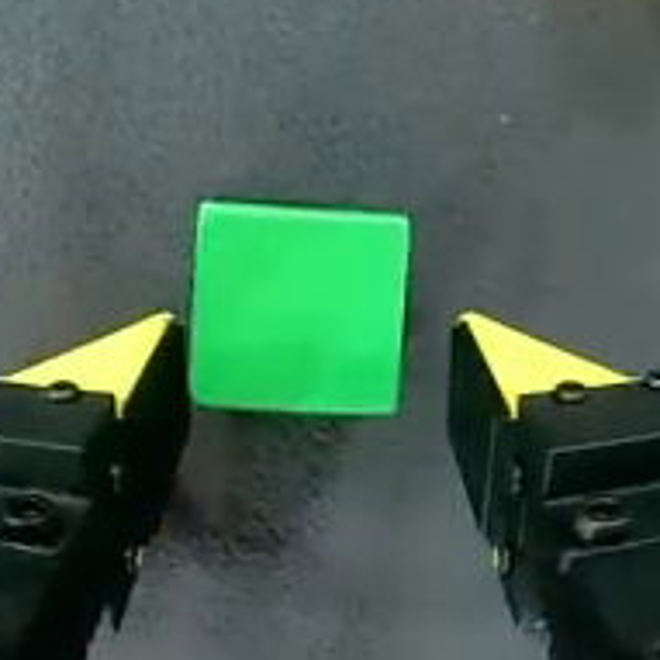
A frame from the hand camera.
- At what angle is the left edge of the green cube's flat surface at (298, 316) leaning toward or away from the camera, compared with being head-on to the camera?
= 4 deg toward.
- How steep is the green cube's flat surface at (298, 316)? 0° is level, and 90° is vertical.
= 0 deg.
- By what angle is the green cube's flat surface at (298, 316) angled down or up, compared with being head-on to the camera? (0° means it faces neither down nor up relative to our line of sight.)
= 9 deg down.
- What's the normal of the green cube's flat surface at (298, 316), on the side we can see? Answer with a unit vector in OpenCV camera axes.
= (0.11, 0.17, -0.98)
